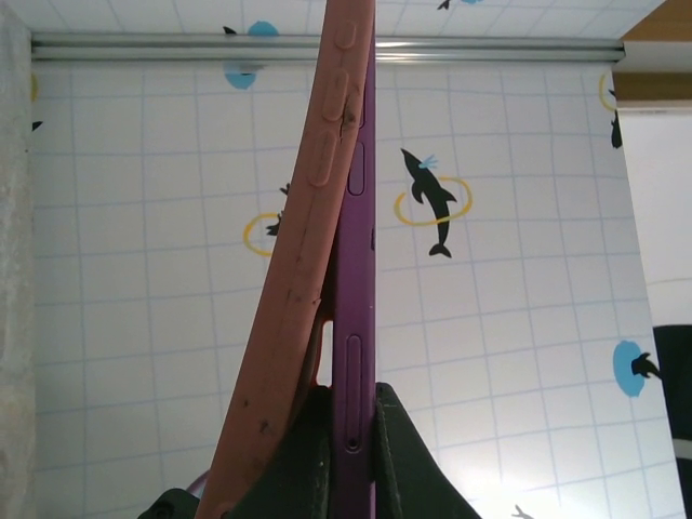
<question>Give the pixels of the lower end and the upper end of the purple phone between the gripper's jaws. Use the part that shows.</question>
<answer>x=343, y=518 and x=369, y=33</answer>
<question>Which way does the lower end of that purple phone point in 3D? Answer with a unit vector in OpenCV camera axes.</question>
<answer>x=-0.06, y=0.98, z=-0.18</answer>
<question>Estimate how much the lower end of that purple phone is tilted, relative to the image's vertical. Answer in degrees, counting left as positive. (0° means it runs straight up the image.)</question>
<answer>3</answer>
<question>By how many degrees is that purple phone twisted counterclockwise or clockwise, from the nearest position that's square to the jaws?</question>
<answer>5 degrees clockwise.</answer>
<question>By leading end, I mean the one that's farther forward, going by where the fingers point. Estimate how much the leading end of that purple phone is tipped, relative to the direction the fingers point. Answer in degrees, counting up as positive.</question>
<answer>53</answer>
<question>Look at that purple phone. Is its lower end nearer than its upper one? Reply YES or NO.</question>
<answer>YES</answer>
